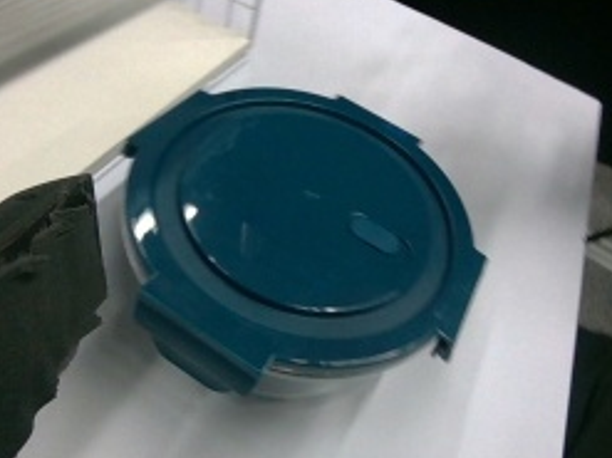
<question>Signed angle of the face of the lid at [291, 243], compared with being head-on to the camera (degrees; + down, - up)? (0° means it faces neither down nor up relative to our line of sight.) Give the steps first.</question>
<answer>Normal (right, down, forward): [0.25, -0.61, -0.75]
Result: -37</answer>
